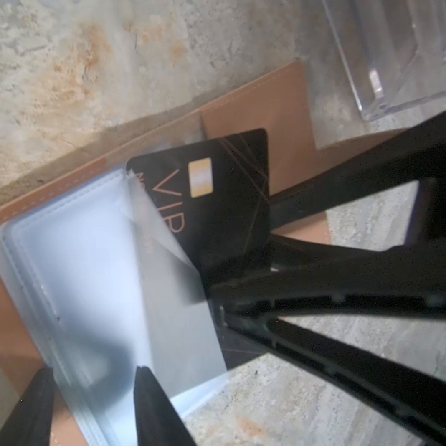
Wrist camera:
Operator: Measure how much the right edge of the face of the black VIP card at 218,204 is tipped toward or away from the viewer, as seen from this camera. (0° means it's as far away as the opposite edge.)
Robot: 41° away
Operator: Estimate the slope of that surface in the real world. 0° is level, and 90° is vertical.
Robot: 6°
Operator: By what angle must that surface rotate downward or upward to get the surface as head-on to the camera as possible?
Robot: Turn it 4° up
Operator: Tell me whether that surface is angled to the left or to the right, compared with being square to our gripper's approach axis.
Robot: Right
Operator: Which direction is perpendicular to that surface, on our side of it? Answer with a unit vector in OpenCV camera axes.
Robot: [0.66, 0.11, -0.74]
